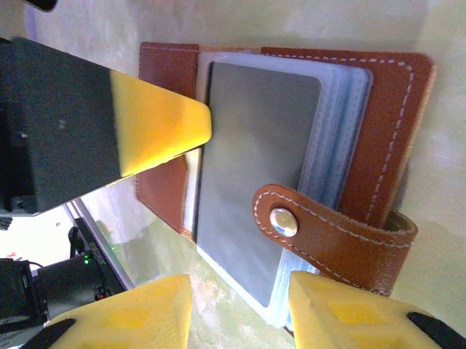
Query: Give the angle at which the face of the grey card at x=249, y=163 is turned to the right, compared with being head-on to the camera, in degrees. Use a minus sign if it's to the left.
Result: -49
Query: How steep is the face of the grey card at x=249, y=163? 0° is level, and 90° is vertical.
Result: 3 degrees.
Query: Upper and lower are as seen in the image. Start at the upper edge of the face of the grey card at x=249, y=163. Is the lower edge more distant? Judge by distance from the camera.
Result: Yes.
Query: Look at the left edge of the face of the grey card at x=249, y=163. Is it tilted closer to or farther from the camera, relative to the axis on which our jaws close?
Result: Farther.
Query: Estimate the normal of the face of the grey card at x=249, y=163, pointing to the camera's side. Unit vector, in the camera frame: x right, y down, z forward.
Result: x=-0.79, y=0.12, z=-0.61
